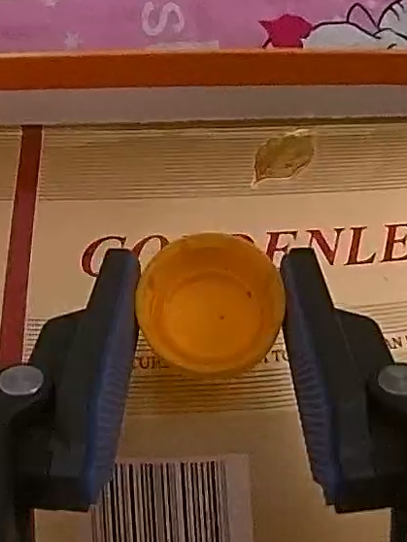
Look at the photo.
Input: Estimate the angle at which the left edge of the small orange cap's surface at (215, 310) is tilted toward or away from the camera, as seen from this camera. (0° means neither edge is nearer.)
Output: Toward by 4°.
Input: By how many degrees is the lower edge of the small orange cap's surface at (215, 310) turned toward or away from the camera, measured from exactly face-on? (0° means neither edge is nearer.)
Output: 0°.
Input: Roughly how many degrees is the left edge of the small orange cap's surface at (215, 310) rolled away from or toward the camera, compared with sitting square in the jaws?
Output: Toward by 3°.
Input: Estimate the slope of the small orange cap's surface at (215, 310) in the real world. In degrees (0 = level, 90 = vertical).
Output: 14°.
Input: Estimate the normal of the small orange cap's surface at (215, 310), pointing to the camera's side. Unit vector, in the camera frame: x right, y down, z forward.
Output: x=0.05, y=-0.07, z=-1.00
